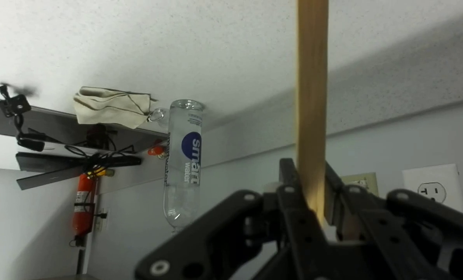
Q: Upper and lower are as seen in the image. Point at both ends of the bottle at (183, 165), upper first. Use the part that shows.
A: (186, 99) and (180, 233)
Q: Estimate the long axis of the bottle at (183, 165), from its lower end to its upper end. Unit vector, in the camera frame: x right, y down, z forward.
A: (0.00, -0.97, 0.24)
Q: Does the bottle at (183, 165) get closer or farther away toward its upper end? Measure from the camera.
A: Farther away
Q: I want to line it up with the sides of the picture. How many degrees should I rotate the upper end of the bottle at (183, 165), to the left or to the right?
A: Turn it 2° to the left
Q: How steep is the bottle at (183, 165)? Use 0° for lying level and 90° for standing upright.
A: 87°
